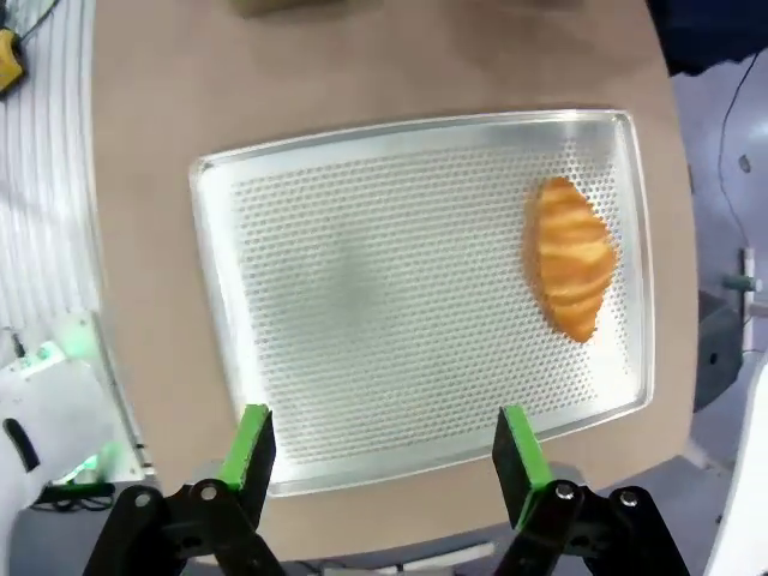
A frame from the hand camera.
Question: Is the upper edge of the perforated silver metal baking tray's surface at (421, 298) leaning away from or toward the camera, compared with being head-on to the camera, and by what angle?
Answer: toward the camera by 8 deg

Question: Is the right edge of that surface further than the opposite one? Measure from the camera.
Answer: yes

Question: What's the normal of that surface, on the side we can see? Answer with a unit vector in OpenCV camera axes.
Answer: (0.10, 0.11, -0.99)

